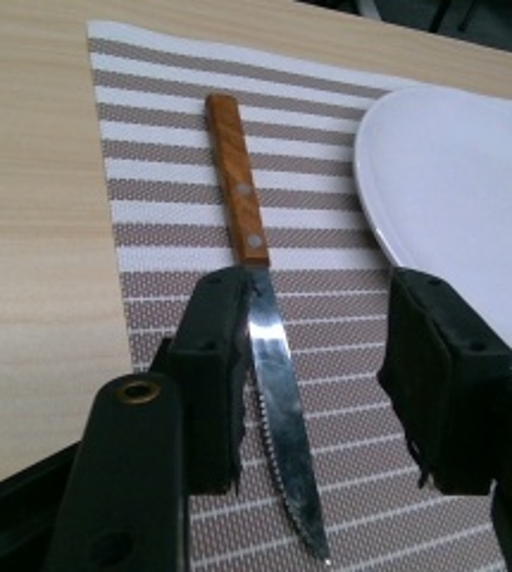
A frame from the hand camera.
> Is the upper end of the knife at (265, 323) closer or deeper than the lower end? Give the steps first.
Ends: upper (221, 92); lower (312, 567)
Axis, lower to upper (right, down, forward): (-0.16, -0.87, 0.46)
Result: deeper
